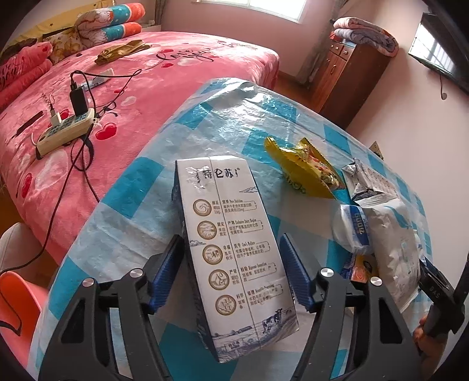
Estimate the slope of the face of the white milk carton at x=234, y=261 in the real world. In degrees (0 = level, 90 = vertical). 4°
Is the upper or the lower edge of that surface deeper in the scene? Upper
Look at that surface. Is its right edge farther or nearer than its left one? Farther
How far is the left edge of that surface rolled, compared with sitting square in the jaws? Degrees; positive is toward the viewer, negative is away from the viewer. 17
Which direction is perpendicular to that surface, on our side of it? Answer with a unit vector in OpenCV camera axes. x=0.32, y=-0.51, z=-0.80
